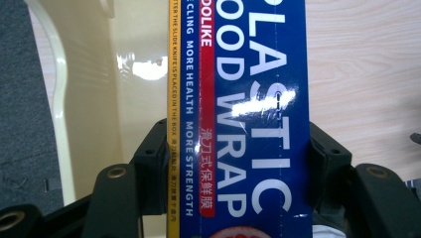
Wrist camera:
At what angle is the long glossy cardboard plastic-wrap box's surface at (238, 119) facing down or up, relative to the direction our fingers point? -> 24° up
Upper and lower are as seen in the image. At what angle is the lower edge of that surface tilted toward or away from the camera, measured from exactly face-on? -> 6° toward
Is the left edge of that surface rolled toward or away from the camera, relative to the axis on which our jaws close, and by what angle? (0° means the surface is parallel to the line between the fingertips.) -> 5° toward
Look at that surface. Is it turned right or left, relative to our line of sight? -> Right
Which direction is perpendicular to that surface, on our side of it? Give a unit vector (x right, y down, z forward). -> [0.08, -0.10, -0.99]
